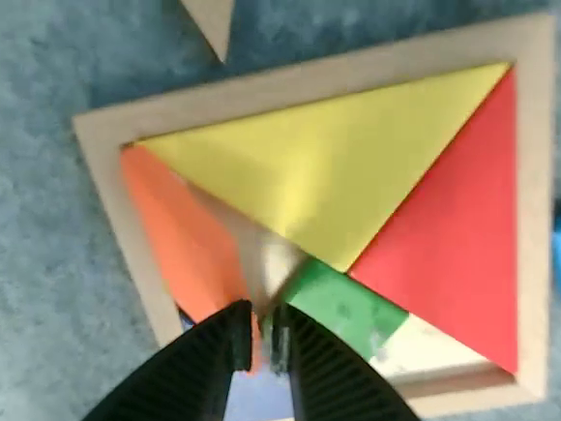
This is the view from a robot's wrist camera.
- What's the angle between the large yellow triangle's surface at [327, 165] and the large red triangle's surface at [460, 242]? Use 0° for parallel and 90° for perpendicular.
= 1°
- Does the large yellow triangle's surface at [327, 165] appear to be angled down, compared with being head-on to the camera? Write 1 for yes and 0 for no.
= 1
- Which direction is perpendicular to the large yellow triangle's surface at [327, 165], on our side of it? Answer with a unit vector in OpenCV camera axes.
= (-0.02, 0.32, -0.95)
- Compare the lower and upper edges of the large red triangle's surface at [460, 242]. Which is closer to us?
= The upper edge
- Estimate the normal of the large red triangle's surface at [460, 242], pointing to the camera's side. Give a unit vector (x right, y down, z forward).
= (0.00, 0.33, -0.94)
